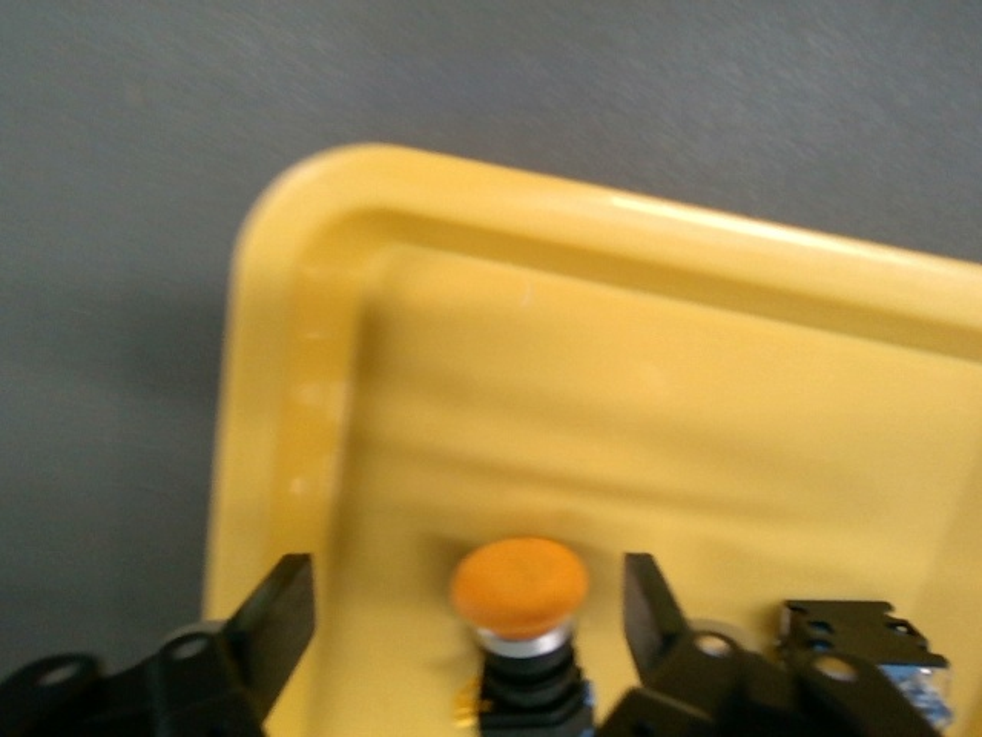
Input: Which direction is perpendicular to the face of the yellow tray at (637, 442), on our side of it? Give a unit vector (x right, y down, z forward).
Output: x=-0.07, y=0.21, z=-0.98
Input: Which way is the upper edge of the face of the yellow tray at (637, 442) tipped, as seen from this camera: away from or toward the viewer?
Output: Toward the viewer
